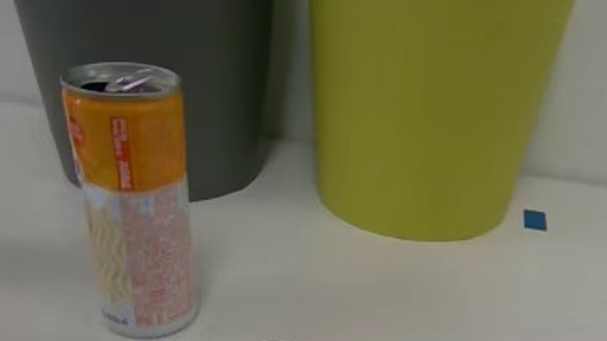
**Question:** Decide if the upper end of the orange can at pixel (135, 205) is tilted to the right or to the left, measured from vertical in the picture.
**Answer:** To the left

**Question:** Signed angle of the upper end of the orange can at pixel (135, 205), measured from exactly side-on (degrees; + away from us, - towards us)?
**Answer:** -25

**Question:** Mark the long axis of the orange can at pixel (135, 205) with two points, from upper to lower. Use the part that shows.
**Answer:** (115, 62) and (154, 336)

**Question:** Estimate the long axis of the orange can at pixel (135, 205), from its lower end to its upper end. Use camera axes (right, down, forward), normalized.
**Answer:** [0.03, -0.93, -0.37]

